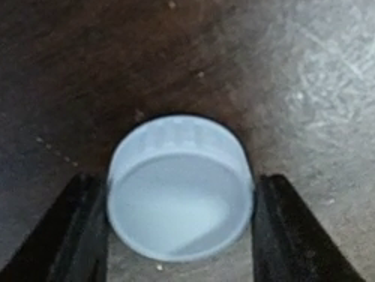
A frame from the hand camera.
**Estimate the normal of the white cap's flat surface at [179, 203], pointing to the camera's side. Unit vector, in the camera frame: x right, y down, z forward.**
(-0.01, 0.39, -0.92)

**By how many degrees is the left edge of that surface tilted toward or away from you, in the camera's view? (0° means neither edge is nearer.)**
away by 2°

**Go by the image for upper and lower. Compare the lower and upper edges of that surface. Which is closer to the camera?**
upper

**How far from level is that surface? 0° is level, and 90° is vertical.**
8°

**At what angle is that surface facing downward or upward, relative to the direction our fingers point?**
up by 24°

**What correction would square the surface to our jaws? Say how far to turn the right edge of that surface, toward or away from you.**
turn it away from me by 2°

